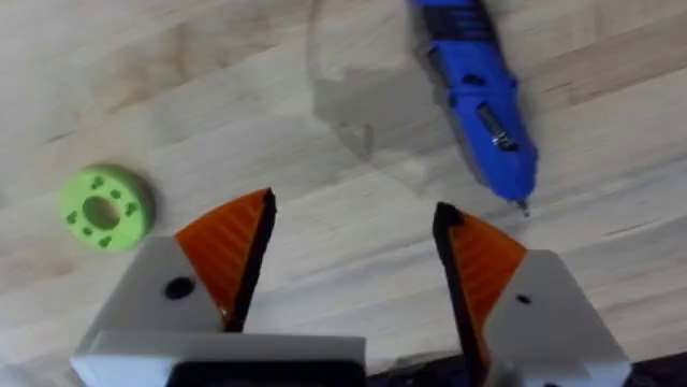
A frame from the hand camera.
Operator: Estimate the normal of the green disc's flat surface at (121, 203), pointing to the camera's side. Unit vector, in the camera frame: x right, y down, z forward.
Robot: (-0.06, 0.38, -0.92)
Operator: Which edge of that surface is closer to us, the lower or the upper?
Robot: upper
